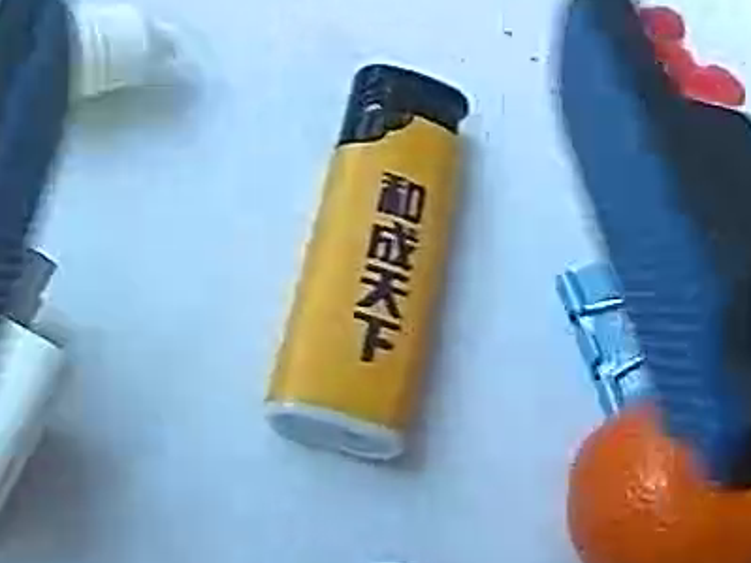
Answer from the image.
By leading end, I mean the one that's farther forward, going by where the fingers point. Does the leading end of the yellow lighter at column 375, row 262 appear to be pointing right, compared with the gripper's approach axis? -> yes
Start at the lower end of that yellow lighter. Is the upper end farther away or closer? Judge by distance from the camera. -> farther away
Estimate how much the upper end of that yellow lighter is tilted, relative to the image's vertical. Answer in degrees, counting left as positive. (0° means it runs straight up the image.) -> -12
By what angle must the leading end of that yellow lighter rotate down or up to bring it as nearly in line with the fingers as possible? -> turn it 16 degrees down
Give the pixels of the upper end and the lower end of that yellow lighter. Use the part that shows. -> column 415, row 70 and column 333, row 452
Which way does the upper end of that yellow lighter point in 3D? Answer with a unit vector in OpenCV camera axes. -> x=0.17, y=-0.84, z=0.52
